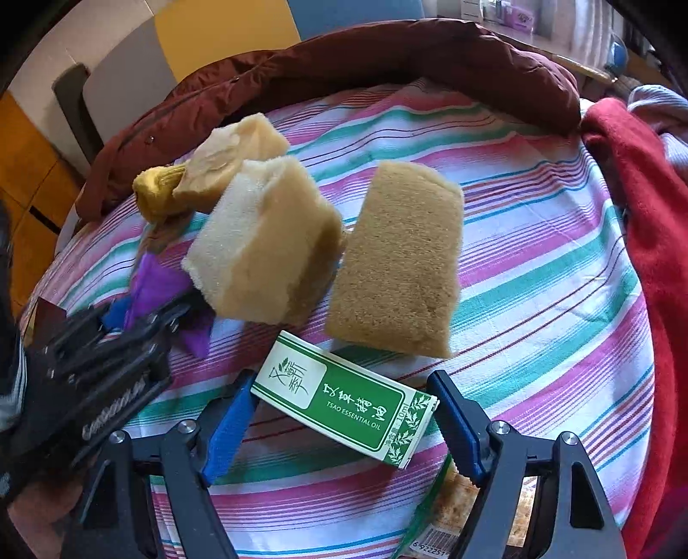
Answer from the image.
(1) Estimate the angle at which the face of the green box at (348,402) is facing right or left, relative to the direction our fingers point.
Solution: 12 degrees left.
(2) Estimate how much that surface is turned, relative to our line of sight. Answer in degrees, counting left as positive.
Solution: 8
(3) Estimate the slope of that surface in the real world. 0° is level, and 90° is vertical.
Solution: 0 degrees.
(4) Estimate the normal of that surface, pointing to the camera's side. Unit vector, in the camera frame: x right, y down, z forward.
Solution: (-0.15, -0.46, -0.87)
